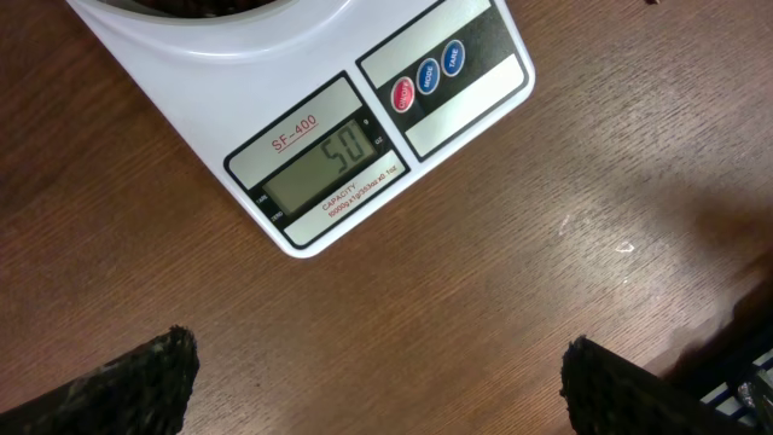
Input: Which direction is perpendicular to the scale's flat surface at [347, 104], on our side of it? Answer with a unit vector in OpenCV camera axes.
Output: x=0.22, y=0.29, z=-0.93
